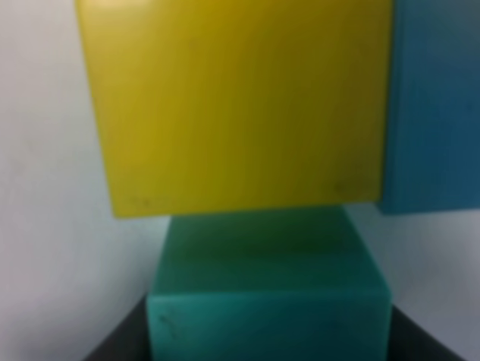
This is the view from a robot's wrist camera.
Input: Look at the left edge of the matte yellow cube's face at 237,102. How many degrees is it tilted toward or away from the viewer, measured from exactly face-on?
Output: Toward the viewer by 4 degrees.
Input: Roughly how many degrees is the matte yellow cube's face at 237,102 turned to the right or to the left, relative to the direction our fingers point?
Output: To the right by 2 degrees.
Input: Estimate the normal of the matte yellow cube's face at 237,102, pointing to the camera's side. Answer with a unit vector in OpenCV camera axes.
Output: x=0.07, y=0.30, z=-0.95
